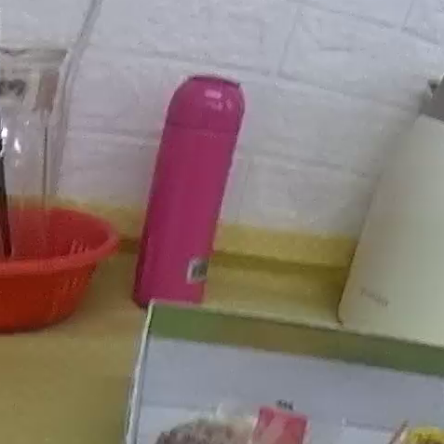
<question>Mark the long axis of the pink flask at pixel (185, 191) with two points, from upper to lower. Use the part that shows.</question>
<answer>(213, 76) and (164, 308)</answer>
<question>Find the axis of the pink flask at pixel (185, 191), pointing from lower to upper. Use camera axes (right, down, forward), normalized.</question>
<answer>(0.18, -0.97, -0.19)</answer>
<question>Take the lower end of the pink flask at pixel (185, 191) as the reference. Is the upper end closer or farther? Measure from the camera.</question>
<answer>closer</answer>
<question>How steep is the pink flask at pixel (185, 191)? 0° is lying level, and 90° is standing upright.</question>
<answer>87 degrees</answer>
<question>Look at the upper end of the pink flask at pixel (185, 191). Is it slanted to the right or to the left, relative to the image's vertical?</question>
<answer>right</answer>
